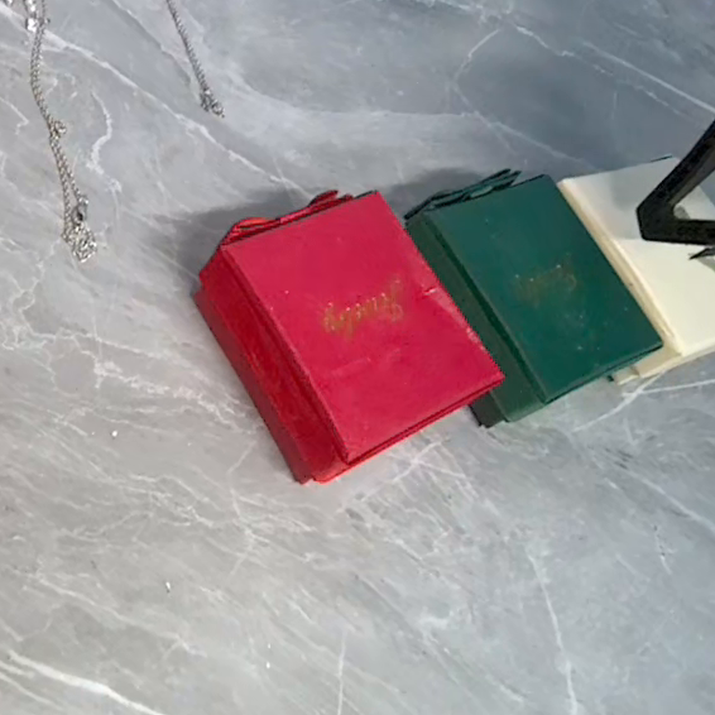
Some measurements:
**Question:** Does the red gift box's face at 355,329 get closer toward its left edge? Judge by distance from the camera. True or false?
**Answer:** True.

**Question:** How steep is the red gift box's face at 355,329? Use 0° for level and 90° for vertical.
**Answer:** 1 deg.

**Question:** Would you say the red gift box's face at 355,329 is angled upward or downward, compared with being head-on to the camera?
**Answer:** Up.

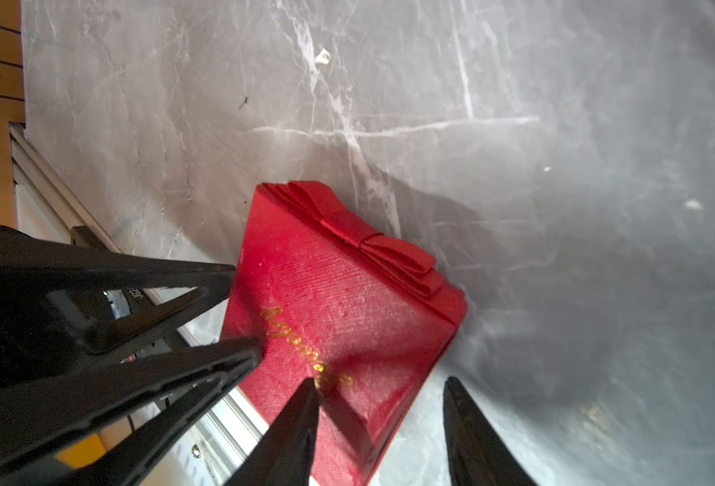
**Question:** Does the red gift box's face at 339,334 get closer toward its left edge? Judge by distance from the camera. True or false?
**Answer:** False.

